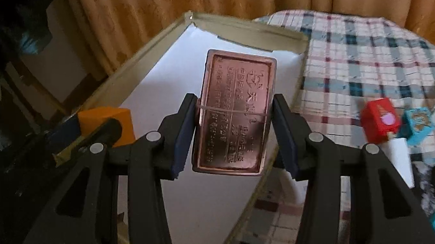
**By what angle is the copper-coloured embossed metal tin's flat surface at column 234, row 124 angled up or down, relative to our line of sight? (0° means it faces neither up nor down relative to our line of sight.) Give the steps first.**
Normal (right, down, forward): x=-0.01, y=0.06, z=-1.00
Result: 4 deg down

